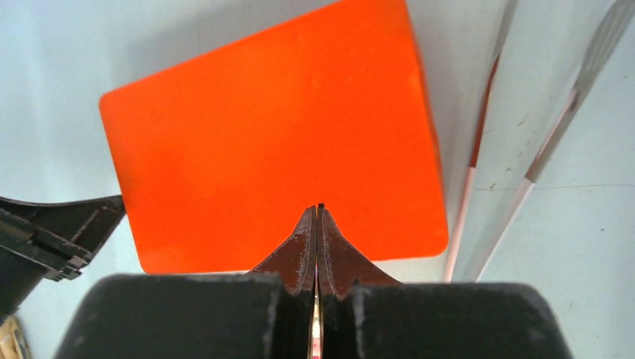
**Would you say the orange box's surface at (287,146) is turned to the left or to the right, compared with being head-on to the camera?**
To the left

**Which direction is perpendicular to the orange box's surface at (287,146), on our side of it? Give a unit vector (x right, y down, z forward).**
[-0.32, 0.18, -0.93]

